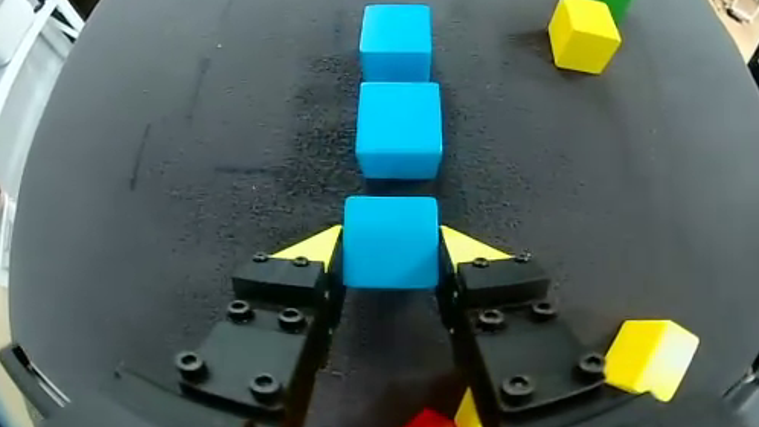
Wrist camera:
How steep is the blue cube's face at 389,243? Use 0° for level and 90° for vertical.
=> 5°
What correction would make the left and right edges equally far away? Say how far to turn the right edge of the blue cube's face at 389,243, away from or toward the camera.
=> turn it away from the camera by 1°
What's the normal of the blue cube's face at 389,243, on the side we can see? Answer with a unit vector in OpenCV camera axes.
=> [-0.04, -0.13, -0.99]
